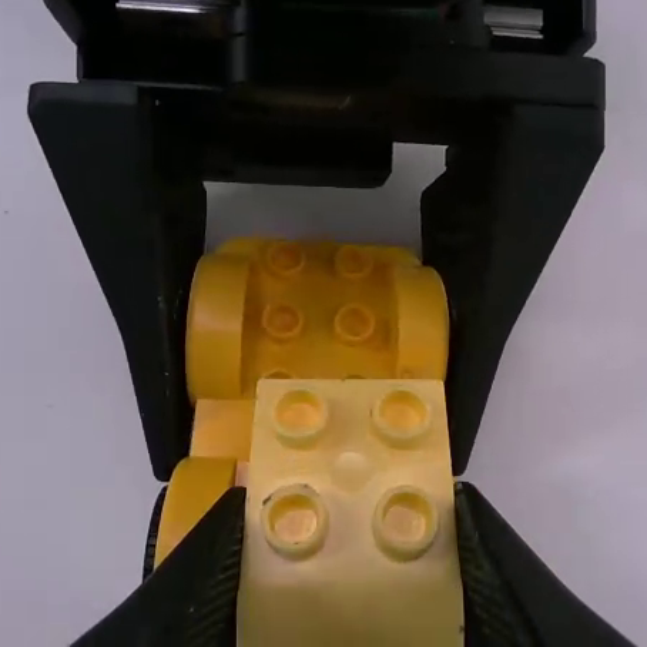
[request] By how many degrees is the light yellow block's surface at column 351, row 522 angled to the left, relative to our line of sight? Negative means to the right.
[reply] -4
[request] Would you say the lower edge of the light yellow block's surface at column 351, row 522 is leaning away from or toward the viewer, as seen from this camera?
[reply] toward
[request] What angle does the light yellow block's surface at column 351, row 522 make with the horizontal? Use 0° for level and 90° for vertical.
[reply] 2°
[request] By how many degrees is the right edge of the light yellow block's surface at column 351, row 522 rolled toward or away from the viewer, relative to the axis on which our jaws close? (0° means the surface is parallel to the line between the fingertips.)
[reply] 4° away
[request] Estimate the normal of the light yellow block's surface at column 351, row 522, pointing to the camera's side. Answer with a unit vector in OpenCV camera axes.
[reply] (0.02, -0.49, -0.87)
